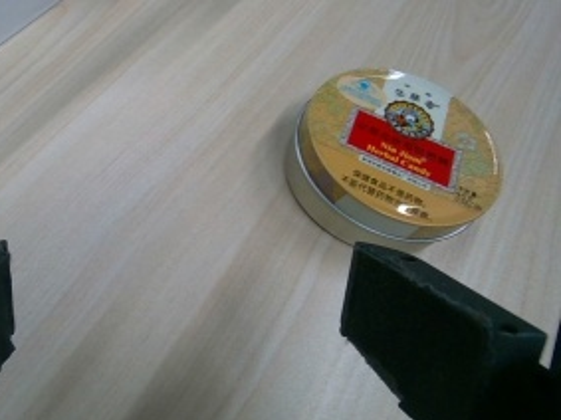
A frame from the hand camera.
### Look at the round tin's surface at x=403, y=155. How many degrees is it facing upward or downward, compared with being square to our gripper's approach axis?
44 deg upward

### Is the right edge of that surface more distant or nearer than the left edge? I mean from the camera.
more distant

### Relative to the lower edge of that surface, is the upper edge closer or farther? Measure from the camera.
farther

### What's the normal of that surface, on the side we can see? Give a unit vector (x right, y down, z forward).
x=0.35, y=-0.49, z=-0.80

